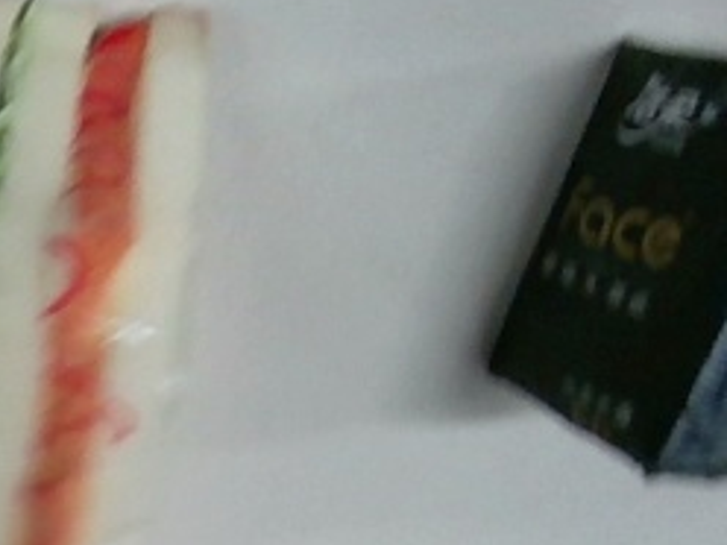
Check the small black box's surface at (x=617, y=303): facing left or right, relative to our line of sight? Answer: Left.
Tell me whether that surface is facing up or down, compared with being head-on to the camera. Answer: Up.
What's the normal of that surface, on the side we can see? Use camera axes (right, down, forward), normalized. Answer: (-0.83, -0.13, -0.54)
